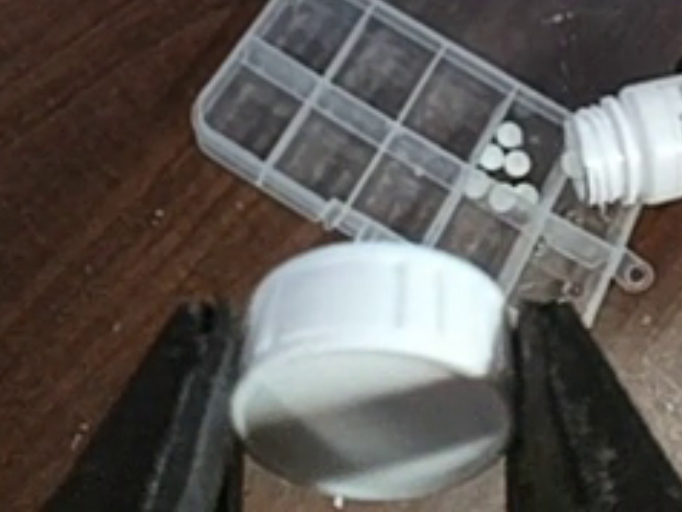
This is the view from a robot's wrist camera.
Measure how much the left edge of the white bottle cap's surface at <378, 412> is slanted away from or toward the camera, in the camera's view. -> Away from the camera by 3°.
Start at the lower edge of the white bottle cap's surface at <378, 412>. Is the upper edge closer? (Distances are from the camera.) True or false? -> True.
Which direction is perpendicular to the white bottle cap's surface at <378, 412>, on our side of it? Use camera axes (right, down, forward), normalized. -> x=-0.07, y=0.69, z=-0.72
